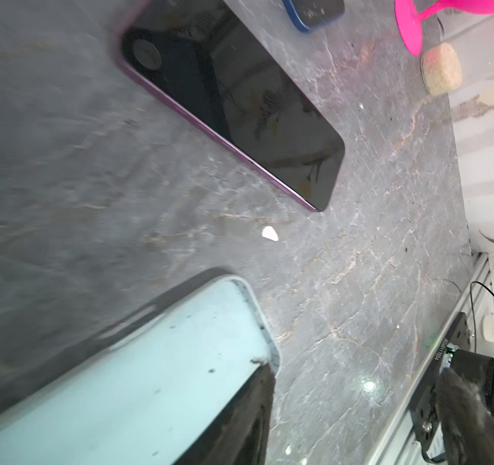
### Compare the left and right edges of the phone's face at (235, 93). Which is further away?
the right edge

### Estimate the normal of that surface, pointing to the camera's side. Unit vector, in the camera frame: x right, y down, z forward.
(0.46, -0.02, -0.89)

